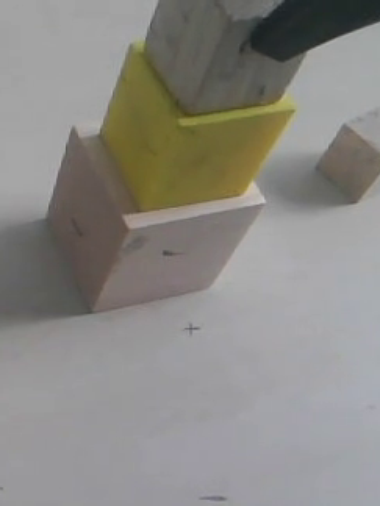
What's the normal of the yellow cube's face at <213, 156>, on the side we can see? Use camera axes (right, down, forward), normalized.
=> (0.40, 0.76, -0.51)
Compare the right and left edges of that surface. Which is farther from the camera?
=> right
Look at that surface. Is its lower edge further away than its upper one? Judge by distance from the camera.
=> yes
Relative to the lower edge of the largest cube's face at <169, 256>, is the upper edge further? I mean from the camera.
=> no
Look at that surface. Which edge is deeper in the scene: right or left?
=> right
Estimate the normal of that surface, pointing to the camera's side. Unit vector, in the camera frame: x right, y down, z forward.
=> (0.43, 0.77, -0.47)
